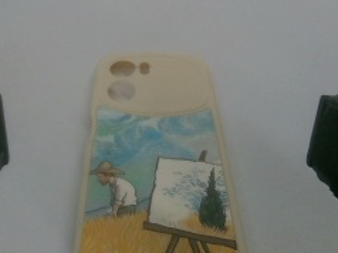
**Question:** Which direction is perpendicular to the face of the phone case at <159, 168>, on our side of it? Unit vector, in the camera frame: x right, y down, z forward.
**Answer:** x=0.10, y=-0.61, z=-0.79

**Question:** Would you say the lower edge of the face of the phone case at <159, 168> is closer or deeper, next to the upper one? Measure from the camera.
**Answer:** Closer.

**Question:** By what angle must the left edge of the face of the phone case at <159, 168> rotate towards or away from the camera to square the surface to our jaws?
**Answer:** 0 degrees.

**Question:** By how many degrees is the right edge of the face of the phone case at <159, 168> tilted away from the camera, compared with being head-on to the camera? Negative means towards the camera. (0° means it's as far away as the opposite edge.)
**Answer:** 6

